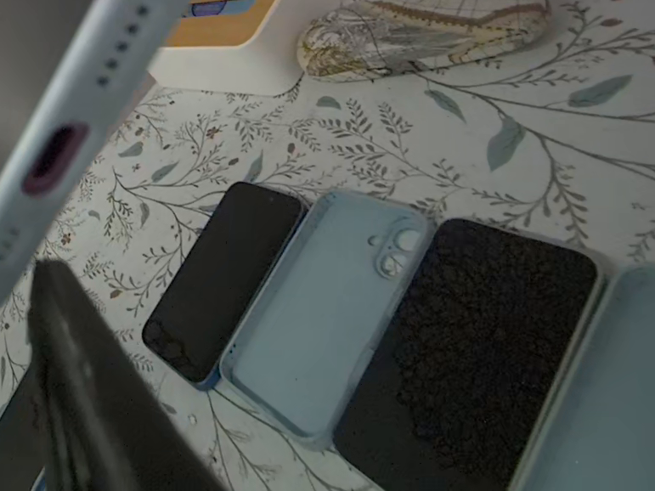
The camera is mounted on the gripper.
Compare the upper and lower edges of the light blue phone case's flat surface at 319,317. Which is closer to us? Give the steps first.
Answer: Normal (right, down, forward): [-0.46, -0.55, -0.70]
Result: The lower edge.
